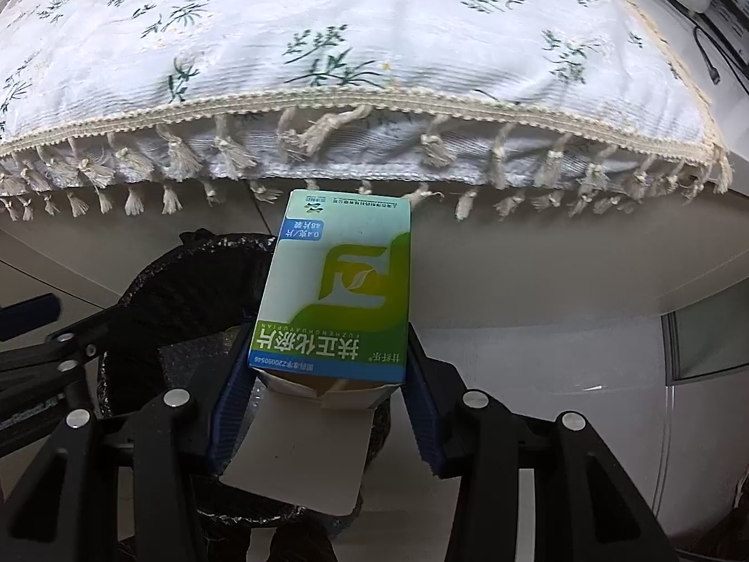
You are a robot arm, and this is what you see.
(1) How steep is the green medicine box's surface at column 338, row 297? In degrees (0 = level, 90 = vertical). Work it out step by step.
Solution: Normal (right, down, forward): (0.02, -0.50, -0.87)
Up: (0.06, -0.28, -0.96)
Result: 14°
